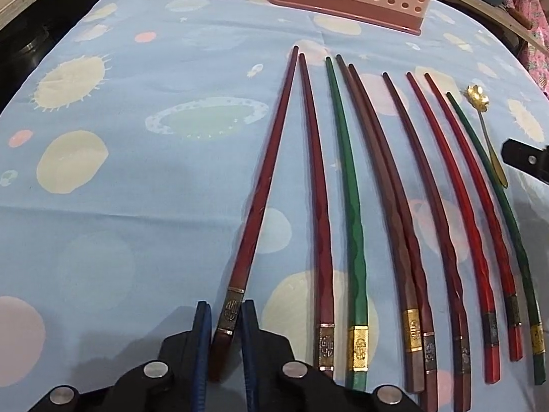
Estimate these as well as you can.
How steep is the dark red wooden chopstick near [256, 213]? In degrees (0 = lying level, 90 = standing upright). 0 degrees.
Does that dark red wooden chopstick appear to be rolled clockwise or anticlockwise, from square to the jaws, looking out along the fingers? Clockwise.
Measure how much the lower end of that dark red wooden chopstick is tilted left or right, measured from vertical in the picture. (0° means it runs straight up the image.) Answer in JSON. {"direction": "left", "degrees": 14}
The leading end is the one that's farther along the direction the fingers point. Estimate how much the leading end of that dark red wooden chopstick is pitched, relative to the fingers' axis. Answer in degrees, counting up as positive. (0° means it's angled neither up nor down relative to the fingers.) 49
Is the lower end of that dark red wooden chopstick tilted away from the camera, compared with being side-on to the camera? No.
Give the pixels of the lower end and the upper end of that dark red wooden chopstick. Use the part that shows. [210, 380] and [296, 46]
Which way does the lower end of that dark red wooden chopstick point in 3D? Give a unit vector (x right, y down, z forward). x=-0.19, y=0.83, z=-0.53
